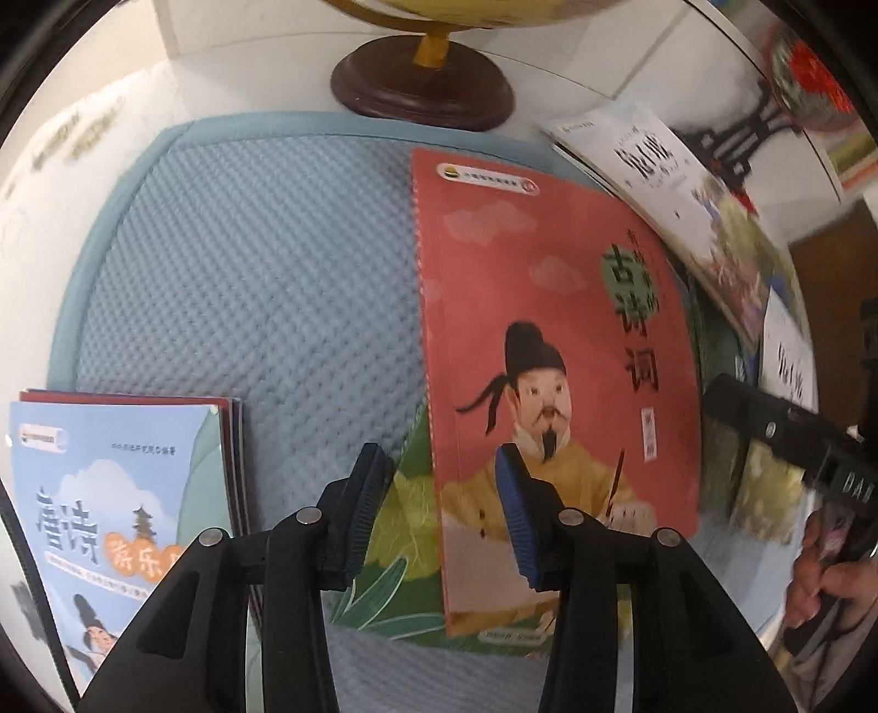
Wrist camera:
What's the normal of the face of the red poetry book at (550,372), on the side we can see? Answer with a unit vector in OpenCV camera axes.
(0.22, -0.21, -0.95)
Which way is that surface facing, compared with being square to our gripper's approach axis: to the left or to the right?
to the right
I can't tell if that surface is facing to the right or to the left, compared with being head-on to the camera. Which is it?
to the right
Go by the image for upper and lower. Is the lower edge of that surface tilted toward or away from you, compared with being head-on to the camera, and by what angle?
toward me by 11 deg
